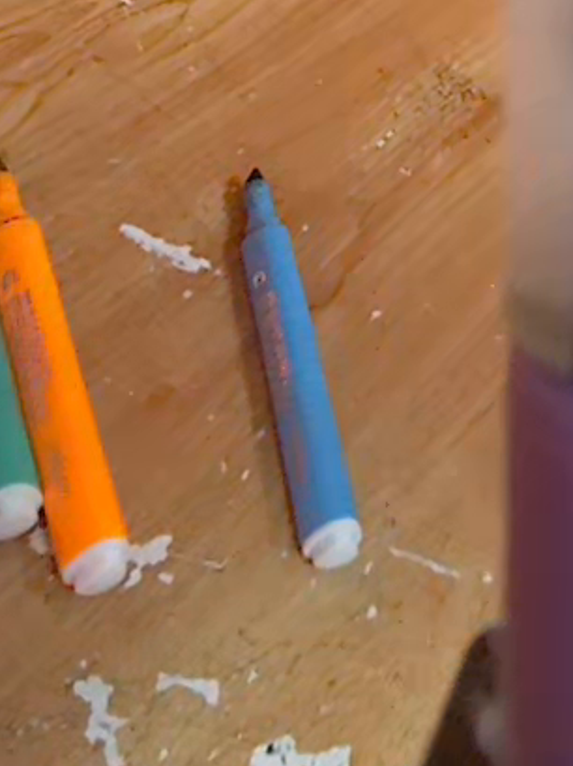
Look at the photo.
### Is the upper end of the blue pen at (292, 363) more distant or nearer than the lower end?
More distant

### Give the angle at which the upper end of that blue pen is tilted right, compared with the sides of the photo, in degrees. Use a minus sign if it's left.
-12

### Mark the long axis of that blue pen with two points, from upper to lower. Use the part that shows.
(250, 170) and (337, 567)

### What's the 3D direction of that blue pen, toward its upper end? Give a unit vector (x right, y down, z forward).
[-0.22, -0.82, 0.53]

